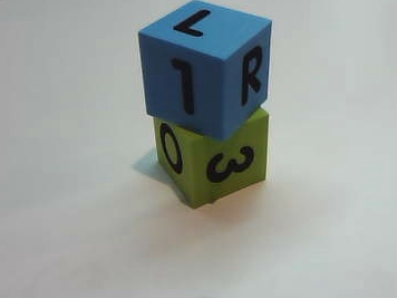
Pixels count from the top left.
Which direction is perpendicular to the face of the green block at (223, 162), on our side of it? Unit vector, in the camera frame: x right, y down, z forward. x=0.43, y=0.53, z=-0.73
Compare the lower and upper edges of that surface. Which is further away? lower
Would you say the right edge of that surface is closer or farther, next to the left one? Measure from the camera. farther
